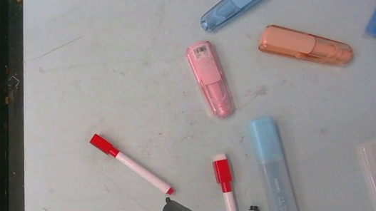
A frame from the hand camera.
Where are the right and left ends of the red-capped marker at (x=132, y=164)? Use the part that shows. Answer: (x=173, y=192) and (x=92, y=137)
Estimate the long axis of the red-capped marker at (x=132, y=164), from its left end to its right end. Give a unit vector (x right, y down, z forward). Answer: (0.83, 0.56, 0.01)
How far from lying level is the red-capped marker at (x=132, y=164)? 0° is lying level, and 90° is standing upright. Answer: 3 degrees
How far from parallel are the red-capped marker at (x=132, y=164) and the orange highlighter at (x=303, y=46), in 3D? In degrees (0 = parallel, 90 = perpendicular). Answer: 17 degrees
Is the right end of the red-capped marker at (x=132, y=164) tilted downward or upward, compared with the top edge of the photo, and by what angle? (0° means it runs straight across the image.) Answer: Down by 34 degrees
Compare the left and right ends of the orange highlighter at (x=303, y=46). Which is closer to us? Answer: Left
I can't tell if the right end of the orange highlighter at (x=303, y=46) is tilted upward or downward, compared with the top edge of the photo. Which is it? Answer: Down
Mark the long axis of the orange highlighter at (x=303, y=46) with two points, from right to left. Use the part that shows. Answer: (x=352, y=57) and (x=261, y=36)
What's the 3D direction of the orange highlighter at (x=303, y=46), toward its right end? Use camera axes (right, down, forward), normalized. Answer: (0.95, 0.31, 0.08)
